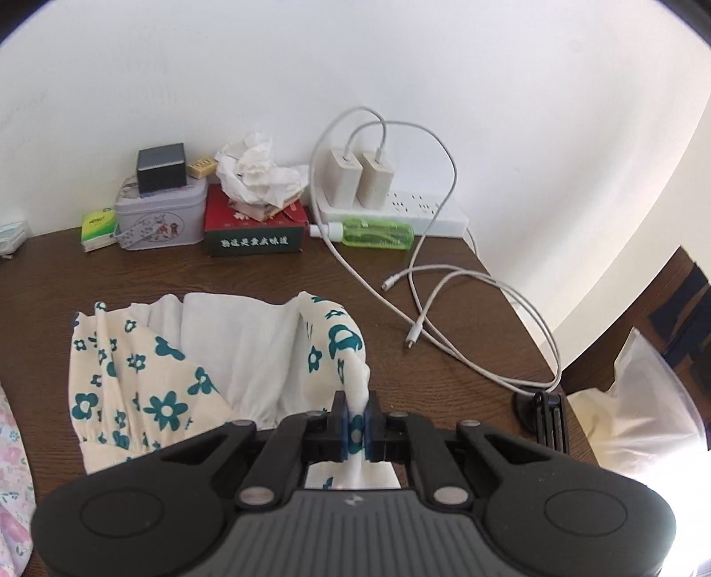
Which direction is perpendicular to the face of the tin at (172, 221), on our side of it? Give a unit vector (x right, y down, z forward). (0.33, 0.68, -0.65)
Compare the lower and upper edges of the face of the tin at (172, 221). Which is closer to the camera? Upper
